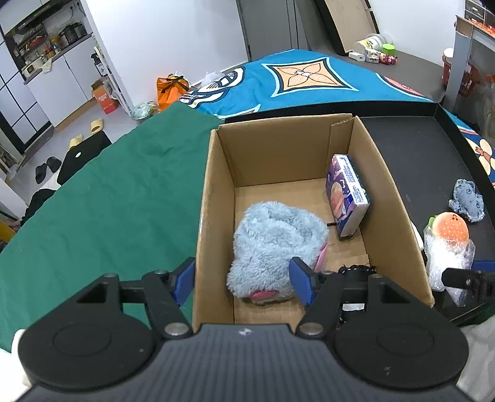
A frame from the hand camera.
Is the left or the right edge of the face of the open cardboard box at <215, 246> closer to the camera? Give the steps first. Normal (right, down, forward): [0.98, -0.13, -0.14]
Result: Left.
